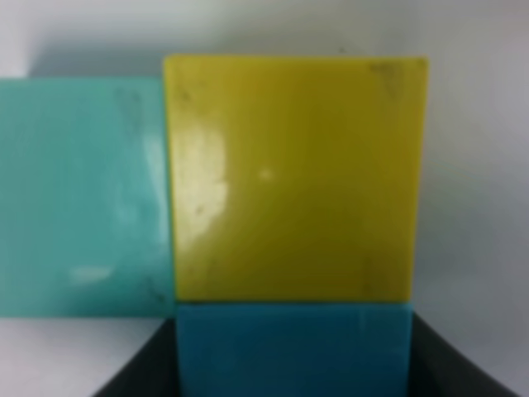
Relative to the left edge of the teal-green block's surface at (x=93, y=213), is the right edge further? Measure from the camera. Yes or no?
no
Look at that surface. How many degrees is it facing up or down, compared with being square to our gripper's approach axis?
up by 10°
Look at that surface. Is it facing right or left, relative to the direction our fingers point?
left
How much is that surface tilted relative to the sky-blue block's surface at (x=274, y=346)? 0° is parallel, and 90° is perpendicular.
10°
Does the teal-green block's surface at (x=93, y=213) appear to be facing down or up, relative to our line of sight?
down
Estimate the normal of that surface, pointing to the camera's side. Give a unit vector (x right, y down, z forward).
[-0.20, 0.20, -0.96]
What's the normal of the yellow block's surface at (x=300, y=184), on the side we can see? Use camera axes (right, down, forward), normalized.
[0.00, 0.21, -0.98]
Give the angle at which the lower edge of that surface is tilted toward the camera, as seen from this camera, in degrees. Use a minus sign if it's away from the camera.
-10
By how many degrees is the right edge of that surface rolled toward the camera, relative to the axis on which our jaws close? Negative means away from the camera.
0
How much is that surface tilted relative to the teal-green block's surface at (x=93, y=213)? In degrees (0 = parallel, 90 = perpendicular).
12°
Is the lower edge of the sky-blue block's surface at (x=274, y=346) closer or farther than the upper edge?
farther
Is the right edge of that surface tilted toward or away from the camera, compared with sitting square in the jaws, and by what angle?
toward the camera by 2°
